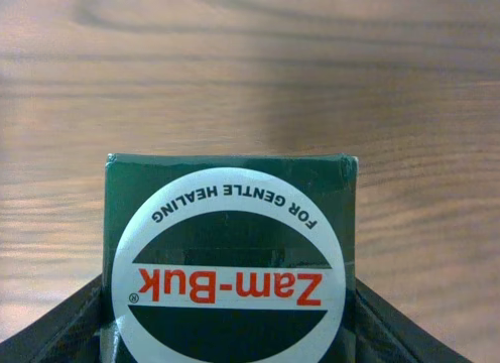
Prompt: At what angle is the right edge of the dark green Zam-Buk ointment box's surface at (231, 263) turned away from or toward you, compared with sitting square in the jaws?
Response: 0°

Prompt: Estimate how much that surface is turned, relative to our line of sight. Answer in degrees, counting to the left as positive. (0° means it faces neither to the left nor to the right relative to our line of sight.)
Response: -1

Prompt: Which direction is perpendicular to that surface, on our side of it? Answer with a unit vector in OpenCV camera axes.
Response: (0.07, -0.05, -1.00)

